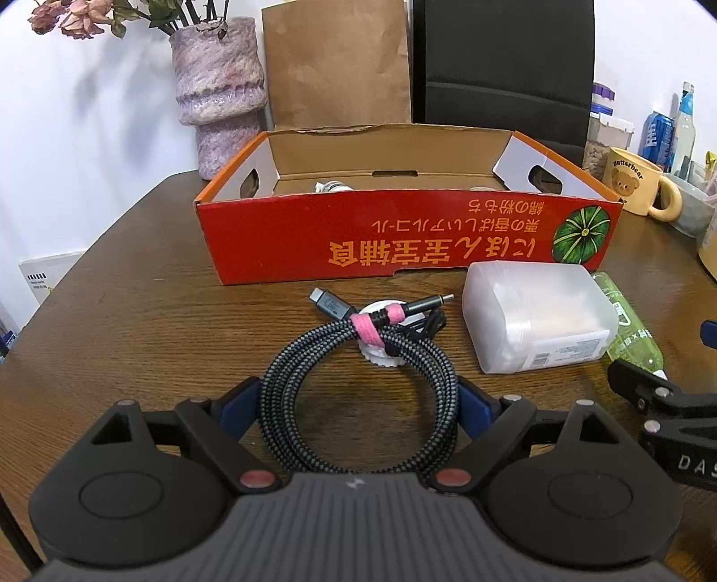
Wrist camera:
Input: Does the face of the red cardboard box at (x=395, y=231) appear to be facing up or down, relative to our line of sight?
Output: down
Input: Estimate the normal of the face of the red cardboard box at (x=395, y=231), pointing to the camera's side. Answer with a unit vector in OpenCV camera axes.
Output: x=0.04, y=0.67, z=-0.74
